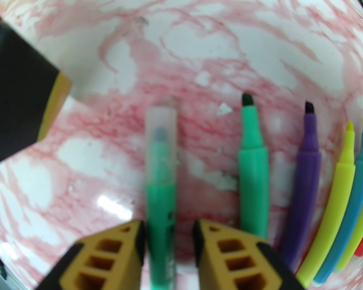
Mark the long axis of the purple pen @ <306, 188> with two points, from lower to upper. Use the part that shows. <282, 270> and <309, 101>
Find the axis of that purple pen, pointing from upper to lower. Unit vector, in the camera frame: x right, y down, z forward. x=-0.03, y=1.00, z=0.03
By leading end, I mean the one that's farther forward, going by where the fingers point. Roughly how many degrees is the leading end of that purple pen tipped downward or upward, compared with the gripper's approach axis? upward by 62 deg
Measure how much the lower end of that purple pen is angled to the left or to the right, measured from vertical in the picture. to the left by 9 deg
